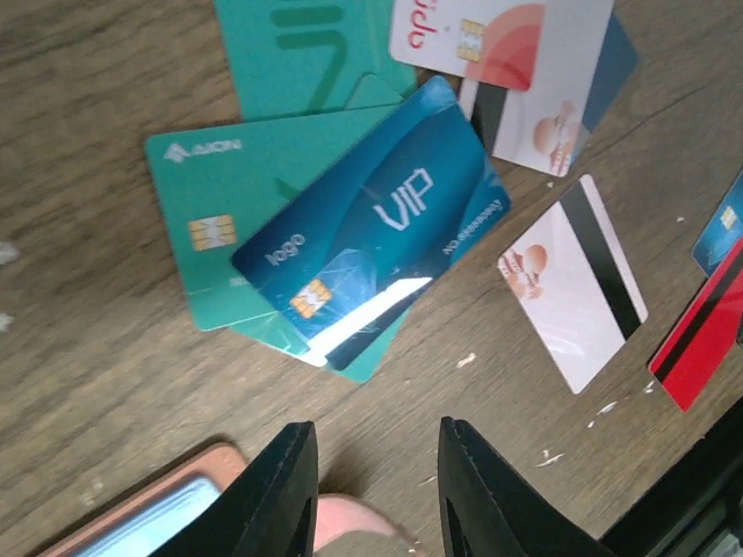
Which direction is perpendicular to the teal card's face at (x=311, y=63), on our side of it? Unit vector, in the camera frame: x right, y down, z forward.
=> [0.40, 0.24, -0.89]
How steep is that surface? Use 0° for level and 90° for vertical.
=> 0°.
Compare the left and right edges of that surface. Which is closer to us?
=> The left edge.
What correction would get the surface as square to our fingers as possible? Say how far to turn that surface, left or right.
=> Turn it left by 24°.
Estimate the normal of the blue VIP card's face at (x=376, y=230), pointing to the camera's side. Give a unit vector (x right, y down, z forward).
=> [0.40, 0.25, -0.88]
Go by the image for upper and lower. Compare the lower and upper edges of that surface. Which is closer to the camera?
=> The upper edge.
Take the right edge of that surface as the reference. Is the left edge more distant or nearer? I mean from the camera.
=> Nearer.
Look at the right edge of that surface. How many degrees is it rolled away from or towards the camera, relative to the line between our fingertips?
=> Away from the camera by 24°.
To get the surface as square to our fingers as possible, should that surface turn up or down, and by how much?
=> Turn it down by 8°.
